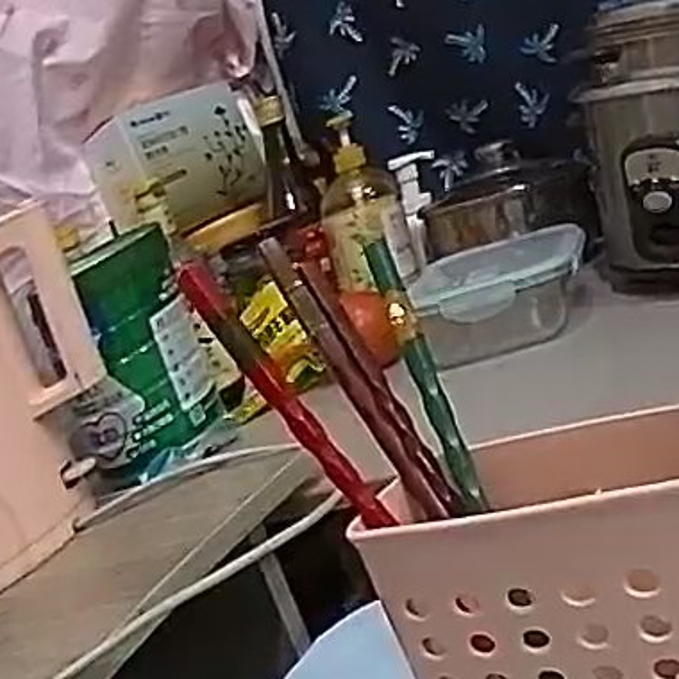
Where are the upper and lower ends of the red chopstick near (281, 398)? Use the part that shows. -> (180, 263) and (388, 532)
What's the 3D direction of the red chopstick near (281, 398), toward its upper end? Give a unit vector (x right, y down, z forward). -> [-0.62, -0.79, 0.02]
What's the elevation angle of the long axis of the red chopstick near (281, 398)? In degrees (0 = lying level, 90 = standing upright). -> 70°
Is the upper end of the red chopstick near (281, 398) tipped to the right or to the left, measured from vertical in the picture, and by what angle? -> 38° left
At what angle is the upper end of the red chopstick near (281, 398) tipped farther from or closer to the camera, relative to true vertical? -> 11° farther
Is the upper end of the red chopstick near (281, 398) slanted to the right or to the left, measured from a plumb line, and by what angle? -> 17° left
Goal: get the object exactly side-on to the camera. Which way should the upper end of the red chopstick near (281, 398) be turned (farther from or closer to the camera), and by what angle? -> turn it 1° closer to the camera
